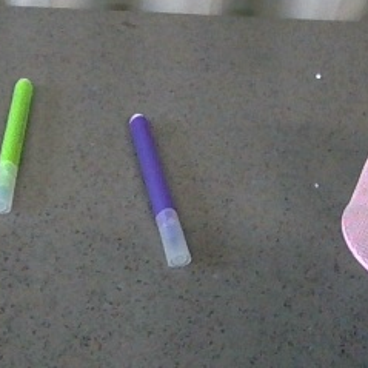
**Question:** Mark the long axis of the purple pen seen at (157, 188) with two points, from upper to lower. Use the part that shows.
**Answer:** (135, 114) and (180, 266)

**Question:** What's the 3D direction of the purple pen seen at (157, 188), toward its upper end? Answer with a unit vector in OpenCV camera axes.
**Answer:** (-0.25, -0.74, 0.62)

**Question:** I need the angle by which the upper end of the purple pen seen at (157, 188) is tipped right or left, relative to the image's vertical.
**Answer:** 17 deg left.

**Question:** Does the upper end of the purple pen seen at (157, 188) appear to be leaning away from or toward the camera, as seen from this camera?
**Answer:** Away from the camera.

